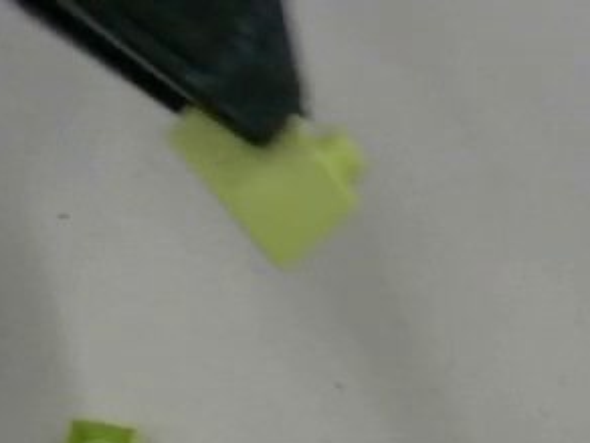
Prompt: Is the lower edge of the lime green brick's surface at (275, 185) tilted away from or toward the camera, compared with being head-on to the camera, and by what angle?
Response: 3° toward the camera

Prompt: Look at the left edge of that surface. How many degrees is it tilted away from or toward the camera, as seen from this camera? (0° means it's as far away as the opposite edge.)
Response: 5° toward the camera

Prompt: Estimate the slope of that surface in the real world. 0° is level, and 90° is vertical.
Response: 45°

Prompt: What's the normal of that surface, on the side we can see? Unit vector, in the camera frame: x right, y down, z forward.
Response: [0.11, -0.01, -0.99]

